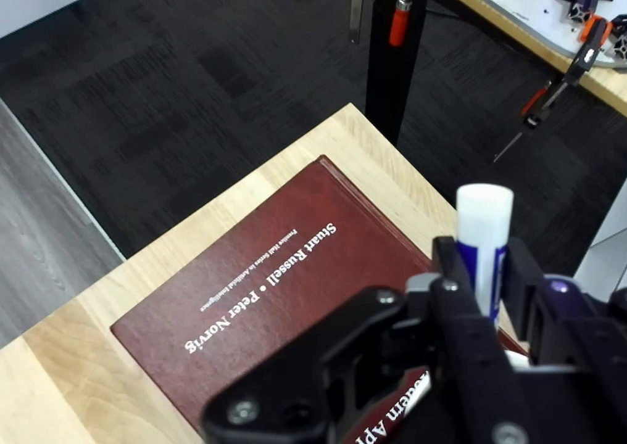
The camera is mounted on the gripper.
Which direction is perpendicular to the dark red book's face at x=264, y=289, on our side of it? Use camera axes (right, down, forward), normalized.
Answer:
[-0.06, -0.31, -0.95]
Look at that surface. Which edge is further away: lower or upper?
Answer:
Upper
